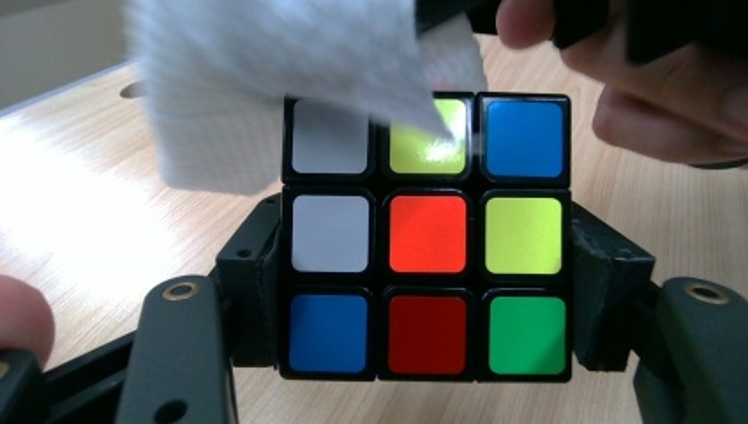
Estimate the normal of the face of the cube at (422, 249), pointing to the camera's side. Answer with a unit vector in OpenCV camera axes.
[-0.04, -0.08, -1.00]

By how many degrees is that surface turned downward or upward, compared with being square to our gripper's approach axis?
up by 22 degrees

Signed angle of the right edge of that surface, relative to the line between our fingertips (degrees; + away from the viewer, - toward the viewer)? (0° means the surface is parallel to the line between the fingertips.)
-2

